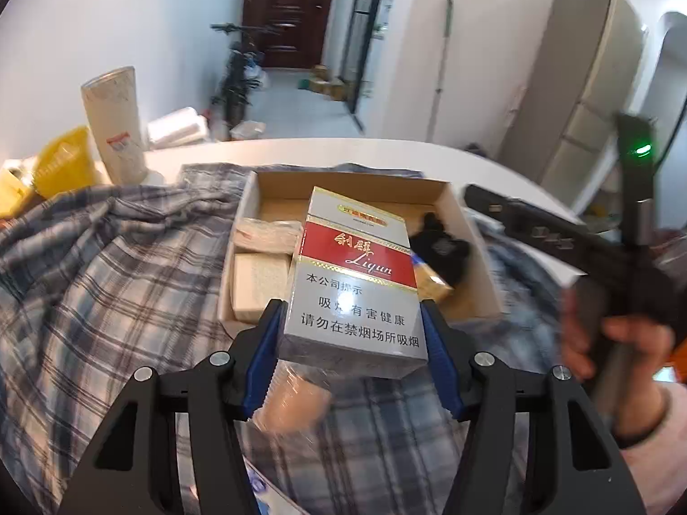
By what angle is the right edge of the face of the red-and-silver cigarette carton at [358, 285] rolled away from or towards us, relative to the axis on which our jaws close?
Away by 20 deg
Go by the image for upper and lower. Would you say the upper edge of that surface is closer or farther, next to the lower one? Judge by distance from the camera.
Farther
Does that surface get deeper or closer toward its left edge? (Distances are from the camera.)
Closer
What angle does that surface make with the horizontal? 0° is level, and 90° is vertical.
11 deg
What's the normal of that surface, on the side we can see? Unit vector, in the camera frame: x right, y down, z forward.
x=0.33, y=-0.62, z=-0.71
